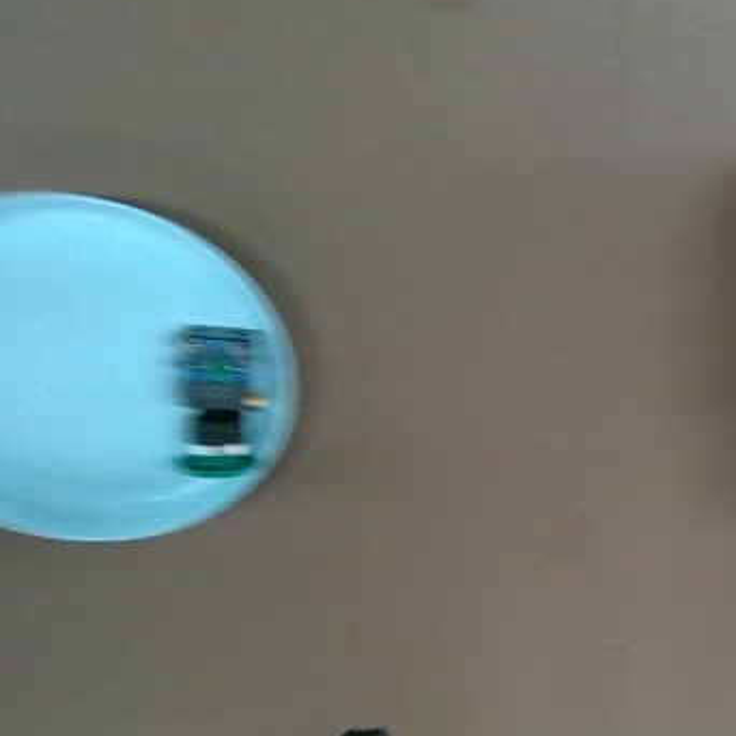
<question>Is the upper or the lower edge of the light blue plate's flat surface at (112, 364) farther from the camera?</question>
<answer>lower</answer>
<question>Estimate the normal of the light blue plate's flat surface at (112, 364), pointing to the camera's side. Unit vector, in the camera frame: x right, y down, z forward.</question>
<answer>(-0.05, 0.26, -0.97)</answer>
